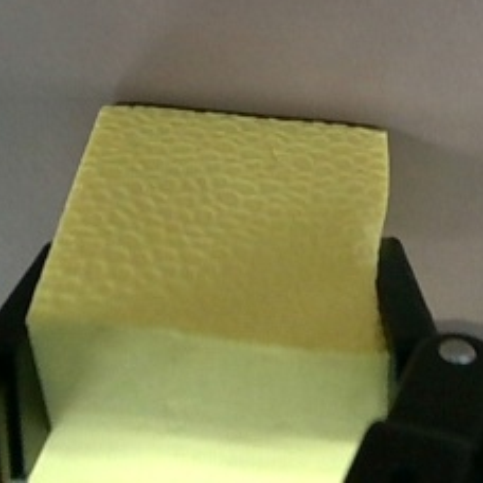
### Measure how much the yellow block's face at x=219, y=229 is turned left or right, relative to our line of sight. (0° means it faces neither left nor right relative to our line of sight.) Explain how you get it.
Normal (right, down, forward): (0.08, -0.72, -0.69)
Result: Right by 6 degrees.

